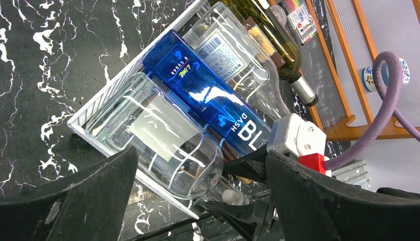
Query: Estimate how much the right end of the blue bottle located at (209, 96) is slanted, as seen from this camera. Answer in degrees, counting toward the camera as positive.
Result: -16
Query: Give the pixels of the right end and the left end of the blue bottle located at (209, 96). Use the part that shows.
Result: (261, 147) and (155, 43)
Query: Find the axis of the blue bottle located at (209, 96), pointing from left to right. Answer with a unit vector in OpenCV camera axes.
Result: (0.69, 0.64, 0.32)
